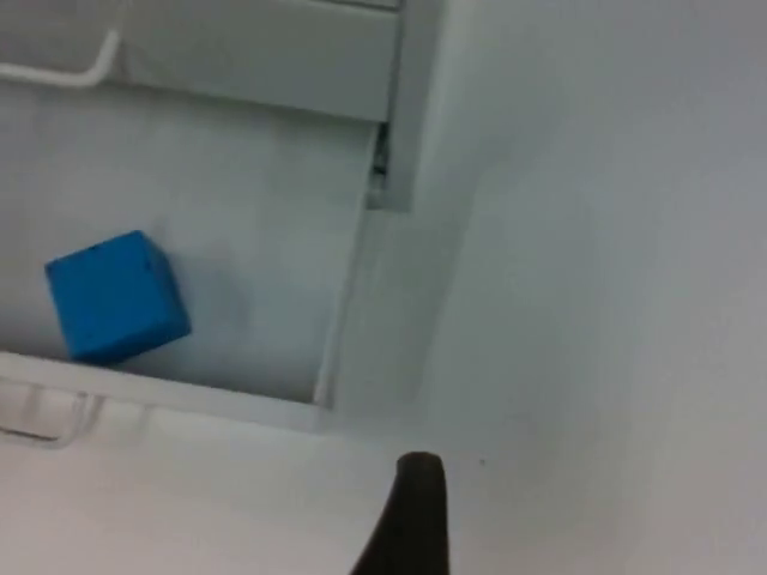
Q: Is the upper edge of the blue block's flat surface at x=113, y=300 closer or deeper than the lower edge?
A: Deeper.
